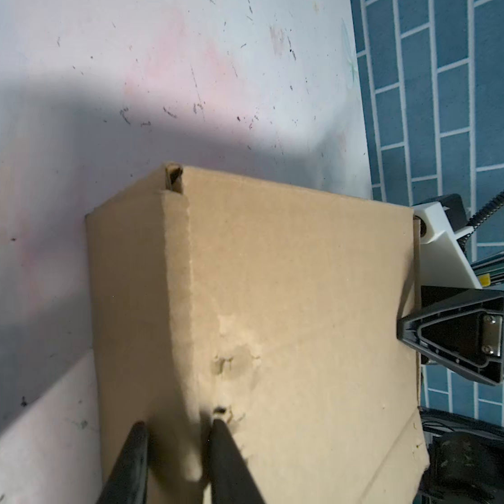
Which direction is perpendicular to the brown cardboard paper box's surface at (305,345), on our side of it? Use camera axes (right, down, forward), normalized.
[0.81, -0.03, -0.59]

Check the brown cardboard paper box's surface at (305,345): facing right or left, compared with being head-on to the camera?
Right

